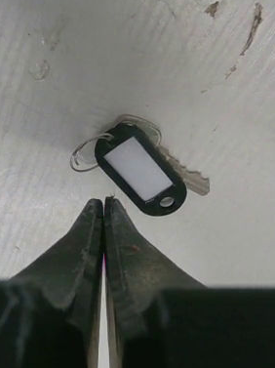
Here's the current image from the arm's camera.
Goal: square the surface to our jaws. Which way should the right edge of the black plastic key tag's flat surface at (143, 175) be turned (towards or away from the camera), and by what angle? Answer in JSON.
{"turn": "towards", "degrees": 6}

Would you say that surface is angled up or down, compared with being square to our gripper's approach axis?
up

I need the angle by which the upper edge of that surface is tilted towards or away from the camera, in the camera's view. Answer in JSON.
{"direction": "towards", "degrees": 36}

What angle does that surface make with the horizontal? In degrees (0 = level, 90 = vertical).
2 deg

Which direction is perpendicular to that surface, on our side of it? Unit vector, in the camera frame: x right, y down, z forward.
x=0.15, y=0.59, z=-0.79

